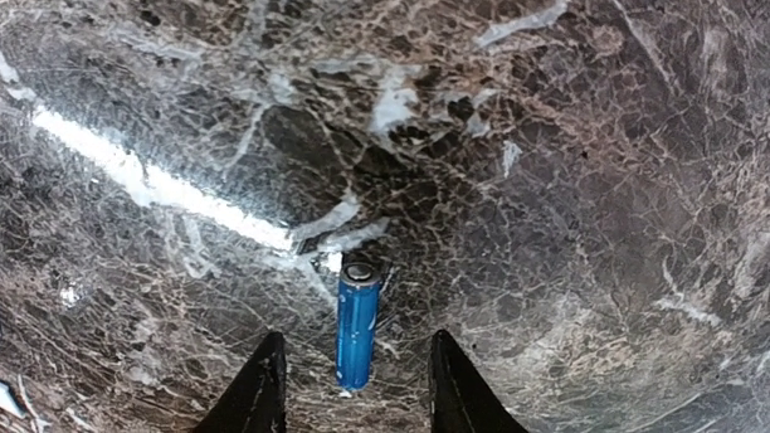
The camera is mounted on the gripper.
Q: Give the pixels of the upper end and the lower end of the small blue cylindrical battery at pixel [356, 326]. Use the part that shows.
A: [362, 262] and [349, 389]
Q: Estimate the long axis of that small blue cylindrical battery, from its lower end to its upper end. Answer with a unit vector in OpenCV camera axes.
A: x=0.10, y=-0.88, z=-0.46
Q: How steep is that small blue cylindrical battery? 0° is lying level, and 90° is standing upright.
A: 2°
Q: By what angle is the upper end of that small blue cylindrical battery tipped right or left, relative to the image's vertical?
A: 6° right
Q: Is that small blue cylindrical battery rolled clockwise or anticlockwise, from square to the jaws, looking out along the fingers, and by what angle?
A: 5° clockwise
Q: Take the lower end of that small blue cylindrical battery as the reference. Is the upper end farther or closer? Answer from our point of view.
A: Closer
